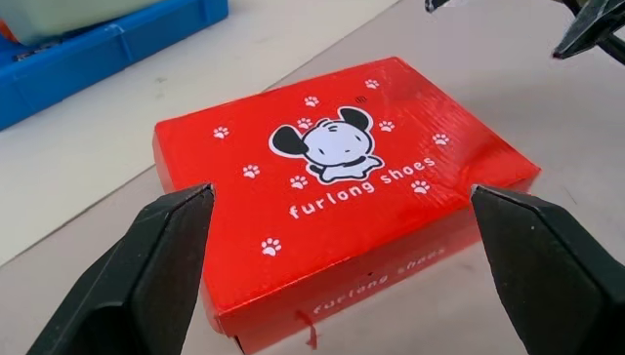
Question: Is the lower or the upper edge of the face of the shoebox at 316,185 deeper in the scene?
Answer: Upper

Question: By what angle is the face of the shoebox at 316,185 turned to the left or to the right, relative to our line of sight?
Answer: Right by 1°

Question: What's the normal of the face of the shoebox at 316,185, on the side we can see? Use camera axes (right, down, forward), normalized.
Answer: [0.00, -0.67, -0.74]

